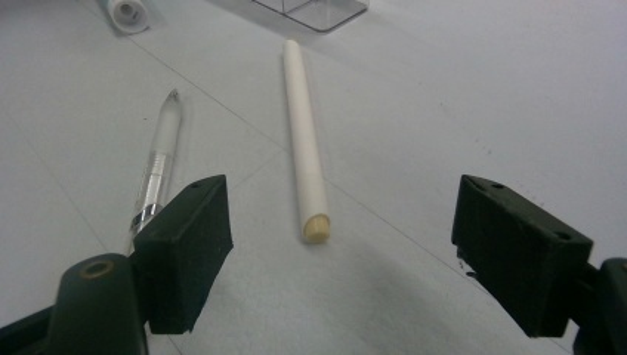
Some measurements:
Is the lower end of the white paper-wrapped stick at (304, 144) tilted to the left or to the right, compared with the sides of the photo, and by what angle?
8° right
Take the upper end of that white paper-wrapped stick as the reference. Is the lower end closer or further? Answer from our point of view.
closer
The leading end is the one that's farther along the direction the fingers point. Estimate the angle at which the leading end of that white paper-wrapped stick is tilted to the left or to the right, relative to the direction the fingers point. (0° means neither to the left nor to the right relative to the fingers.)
8° left
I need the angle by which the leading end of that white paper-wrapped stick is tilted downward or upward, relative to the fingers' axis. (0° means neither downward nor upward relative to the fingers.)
33° up
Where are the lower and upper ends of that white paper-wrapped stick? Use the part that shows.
(318, 242) and (290, 40)
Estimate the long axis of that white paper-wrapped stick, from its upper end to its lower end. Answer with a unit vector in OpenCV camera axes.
(0.11, 0.78, -0.62)
